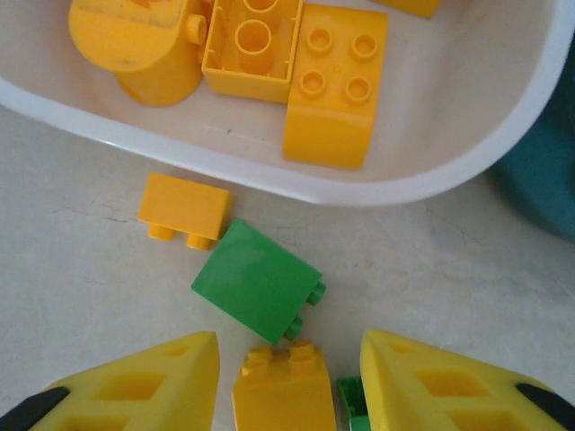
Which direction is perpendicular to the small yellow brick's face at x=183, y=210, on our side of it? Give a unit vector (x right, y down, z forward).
(-0.03, -0.05, -1.00)
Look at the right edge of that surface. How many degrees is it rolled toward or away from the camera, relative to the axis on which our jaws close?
toward by 2°
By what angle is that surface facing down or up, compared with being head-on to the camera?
up by 4°
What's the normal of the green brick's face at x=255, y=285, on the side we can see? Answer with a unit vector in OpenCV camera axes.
(-0.01, -0.06, -1.00)
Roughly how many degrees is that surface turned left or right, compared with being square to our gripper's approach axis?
left by 1°
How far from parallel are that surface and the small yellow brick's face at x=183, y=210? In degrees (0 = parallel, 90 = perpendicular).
1°
